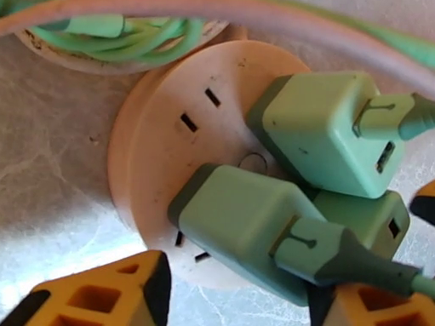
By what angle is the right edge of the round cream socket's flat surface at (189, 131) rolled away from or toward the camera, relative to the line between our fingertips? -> 28 degrees away from the camera
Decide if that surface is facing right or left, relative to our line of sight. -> right
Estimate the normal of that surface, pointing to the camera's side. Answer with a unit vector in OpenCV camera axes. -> [0.44, 0.16, -0.88]
